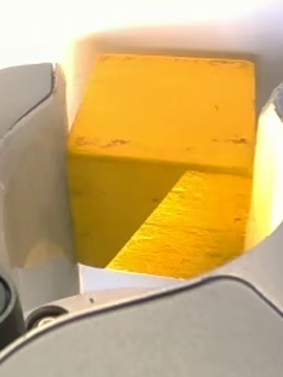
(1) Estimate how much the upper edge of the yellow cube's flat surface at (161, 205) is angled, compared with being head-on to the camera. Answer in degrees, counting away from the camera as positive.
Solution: -38
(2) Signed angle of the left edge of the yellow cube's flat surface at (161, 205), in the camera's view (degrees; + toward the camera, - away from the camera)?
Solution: -9
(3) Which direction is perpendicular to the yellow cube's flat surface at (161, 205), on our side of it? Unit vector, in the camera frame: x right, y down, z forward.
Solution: (-0.15, 0.58, -0.80)
